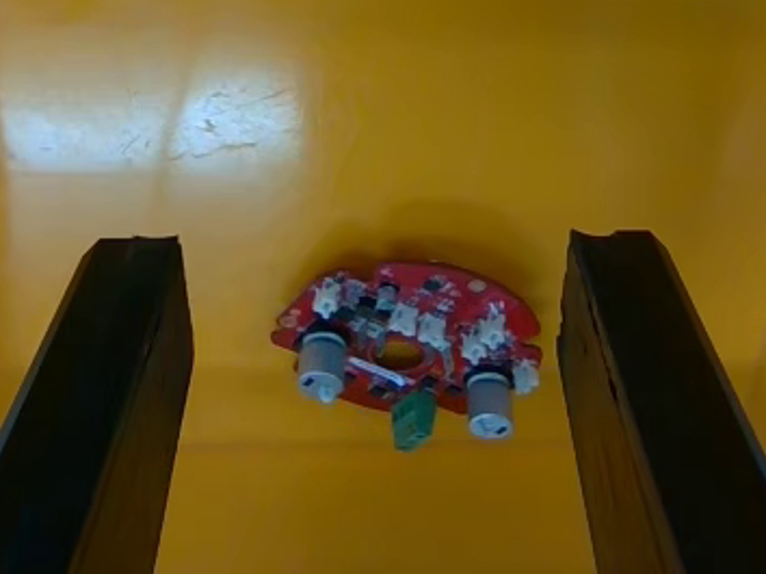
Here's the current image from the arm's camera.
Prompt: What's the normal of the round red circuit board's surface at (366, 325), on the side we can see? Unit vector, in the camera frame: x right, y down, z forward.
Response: (-0.05, 0.83, -0.55)

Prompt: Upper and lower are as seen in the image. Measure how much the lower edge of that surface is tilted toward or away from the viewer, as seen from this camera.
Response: Away from the viewer by 58°.

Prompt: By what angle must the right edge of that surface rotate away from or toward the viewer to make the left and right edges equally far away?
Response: Turn it away from the viewer by 6°.

